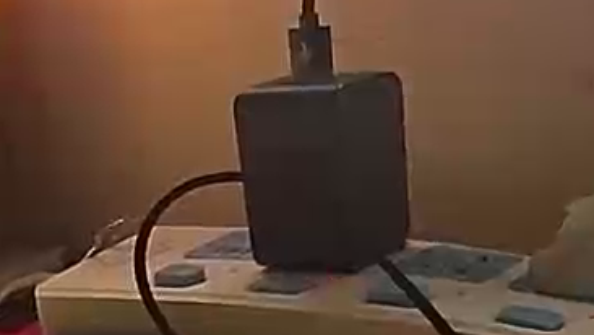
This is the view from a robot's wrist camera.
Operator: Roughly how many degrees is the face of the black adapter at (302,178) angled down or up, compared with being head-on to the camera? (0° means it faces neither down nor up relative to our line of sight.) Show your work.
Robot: Normal (right, down, forward): (-0.39, 0.23, -0.89)
Result: 15° down
